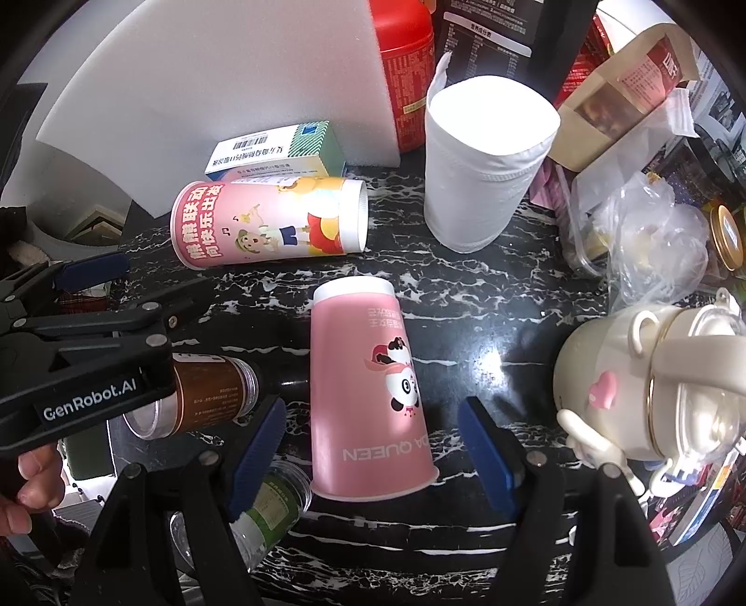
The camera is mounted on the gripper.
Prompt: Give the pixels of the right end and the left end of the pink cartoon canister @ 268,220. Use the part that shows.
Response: 367,216 and 170,233

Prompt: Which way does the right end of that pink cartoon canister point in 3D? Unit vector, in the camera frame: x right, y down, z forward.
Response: x=1.00, y=0.02, z=-0.03

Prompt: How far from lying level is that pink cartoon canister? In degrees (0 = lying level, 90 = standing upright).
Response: 8 degrees

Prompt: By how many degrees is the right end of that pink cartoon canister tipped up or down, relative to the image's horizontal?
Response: 5 degrees up

